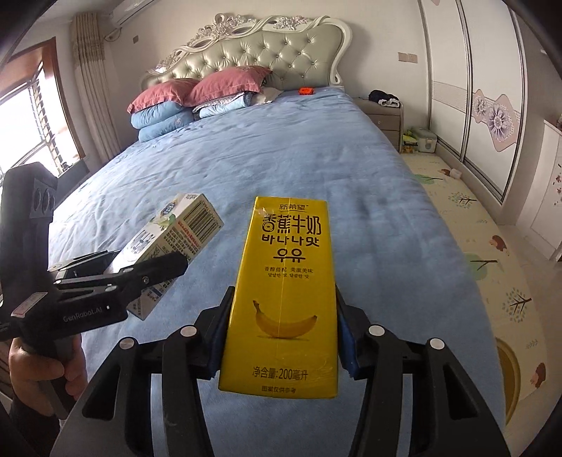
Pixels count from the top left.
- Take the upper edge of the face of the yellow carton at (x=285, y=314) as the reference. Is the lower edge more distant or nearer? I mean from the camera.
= nearer
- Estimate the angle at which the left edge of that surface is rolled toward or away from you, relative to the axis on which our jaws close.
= 1 degree away
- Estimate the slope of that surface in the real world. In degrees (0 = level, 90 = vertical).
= 10 degrees
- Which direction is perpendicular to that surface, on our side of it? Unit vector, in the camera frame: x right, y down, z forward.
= (-0.01, -0.71, -0.70)
